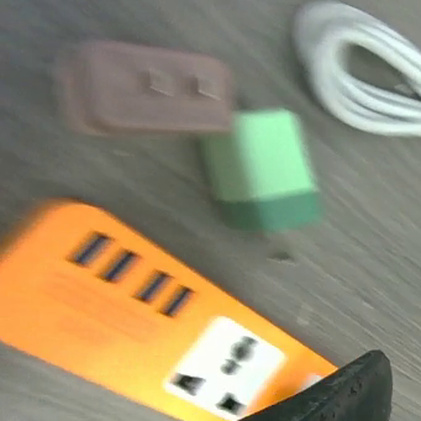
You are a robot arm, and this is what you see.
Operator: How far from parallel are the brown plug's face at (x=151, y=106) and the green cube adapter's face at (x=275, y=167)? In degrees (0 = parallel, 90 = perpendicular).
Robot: 5°
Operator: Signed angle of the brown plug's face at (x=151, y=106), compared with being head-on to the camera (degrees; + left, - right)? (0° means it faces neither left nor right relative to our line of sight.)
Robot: -12
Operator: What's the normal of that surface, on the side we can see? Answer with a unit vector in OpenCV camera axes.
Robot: [0.28, -0.01, -0.96]
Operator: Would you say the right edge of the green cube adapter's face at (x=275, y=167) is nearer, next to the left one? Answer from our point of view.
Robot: no
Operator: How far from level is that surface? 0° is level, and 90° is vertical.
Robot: 8°
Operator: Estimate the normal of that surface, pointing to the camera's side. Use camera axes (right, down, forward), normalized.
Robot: [0.20, -0.05, -0.98]
